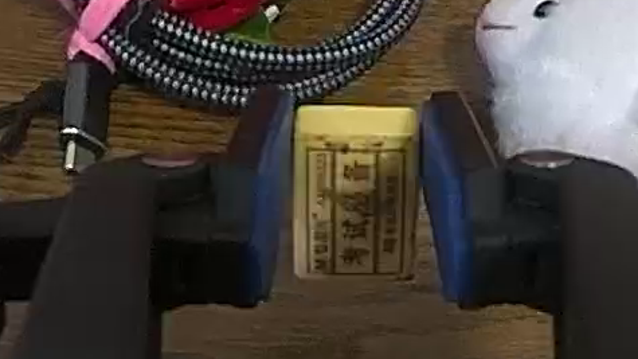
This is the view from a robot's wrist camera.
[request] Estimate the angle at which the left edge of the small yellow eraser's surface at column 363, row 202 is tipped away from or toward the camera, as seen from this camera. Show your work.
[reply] Normal (right, down, forward): x=-0.09, y=0.24, z=-0.97
Result: away by 3°
